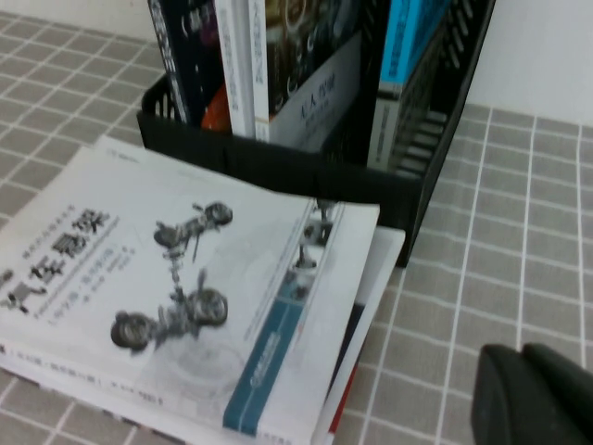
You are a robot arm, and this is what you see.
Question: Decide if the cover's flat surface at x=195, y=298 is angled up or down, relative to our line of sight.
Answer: Up.

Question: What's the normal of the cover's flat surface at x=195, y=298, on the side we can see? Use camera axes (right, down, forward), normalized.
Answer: x=0.04, y=-0.70, z=-0.71

